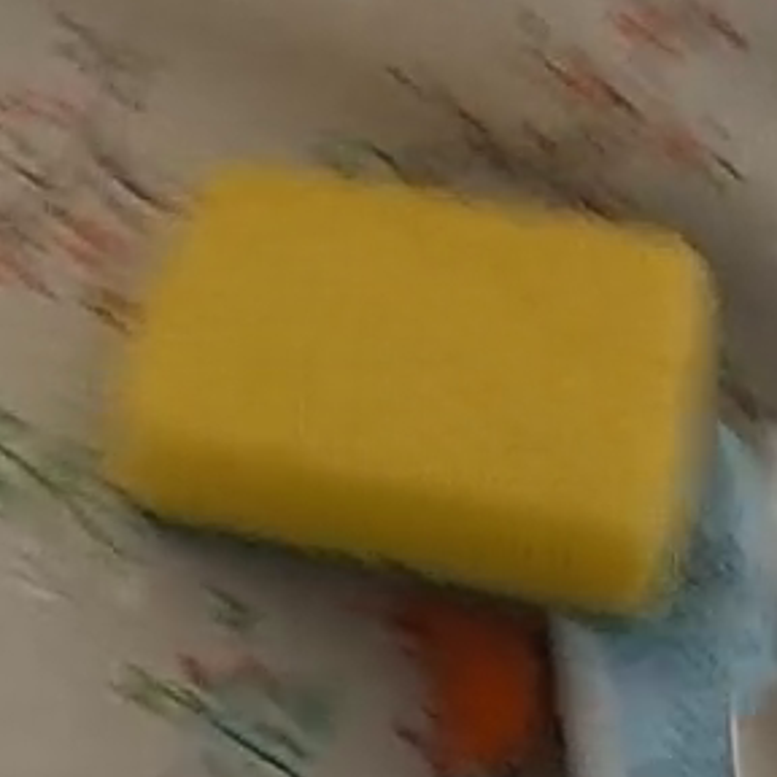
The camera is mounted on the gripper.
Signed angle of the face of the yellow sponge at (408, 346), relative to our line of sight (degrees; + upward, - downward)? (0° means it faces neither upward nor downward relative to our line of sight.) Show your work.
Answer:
Normal (right, down, forward): [-0.04, -0.53, -0.85]
Result: 33
